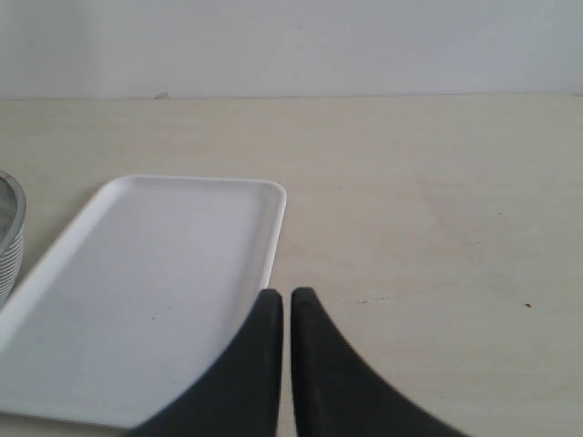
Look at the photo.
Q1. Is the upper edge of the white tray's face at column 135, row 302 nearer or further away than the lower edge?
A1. Further away.

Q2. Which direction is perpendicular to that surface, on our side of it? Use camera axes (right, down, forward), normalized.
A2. [-0.02, -0.78, -0.62]

